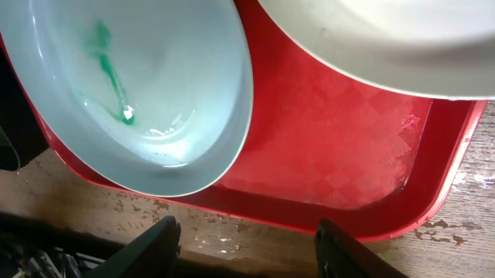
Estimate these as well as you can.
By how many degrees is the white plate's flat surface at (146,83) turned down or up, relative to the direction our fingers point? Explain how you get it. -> Normal (right, down, forward): (-0.31, 0.43, -0.85)
Fingers: (0.00, -0.42, 0.91)
Result: 2° down
